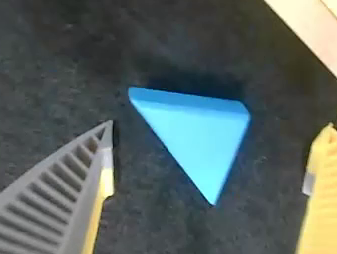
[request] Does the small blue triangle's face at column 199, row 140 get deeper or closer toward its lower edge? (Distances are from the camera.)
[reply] Deeper
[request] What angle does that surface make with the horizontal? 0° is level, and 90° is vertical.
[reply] 1°
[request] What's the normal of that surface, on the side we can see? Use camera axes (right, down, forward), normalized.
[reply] [0.04, 0.56, -0.83]
